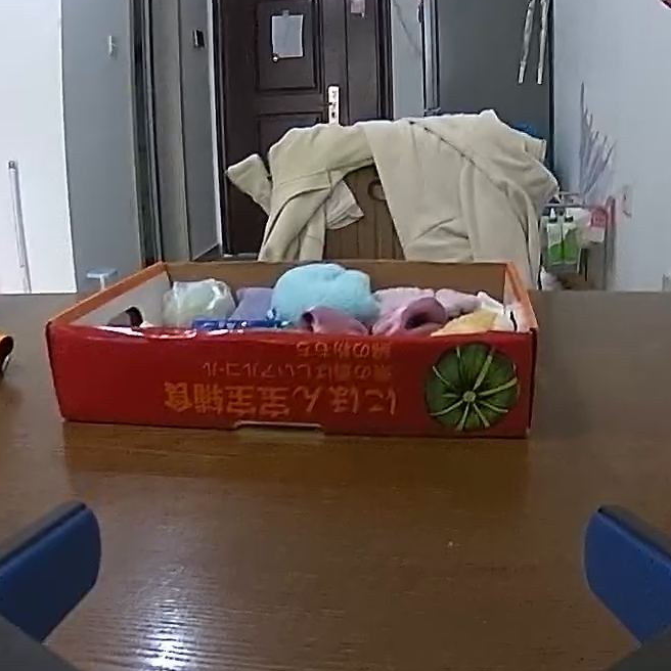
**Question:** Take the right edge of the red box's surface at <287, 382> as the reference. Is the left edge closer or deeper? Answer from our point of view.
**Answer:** deeper

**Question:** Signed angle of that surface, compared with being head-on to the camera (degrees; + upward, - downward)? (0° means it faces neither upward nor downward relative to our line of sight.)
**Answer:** -23

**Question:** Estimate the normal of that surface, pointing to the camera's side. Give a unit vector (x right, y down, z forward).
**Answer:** x=-0.15, y=0.33, z=-0.93

